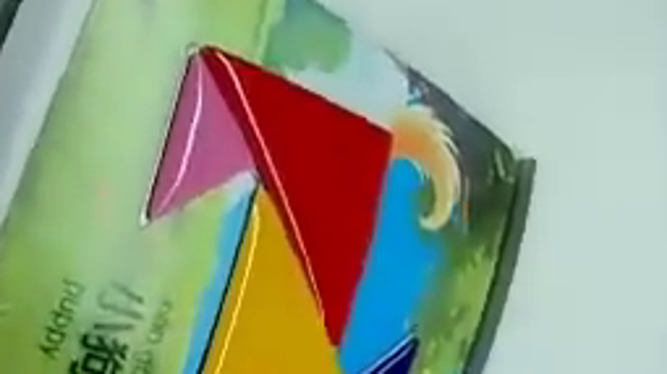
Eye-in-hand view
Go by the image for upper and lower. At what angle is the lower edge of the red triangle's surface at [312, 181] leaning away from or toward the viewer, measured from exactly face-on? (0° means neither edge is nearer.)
Toward by 2 deg.

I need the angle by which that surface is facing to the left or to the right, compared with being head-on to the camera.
Right by 34 deg.

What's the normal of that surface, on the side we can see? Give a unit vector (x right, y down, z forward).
(0.59, -0.01, -0.80)

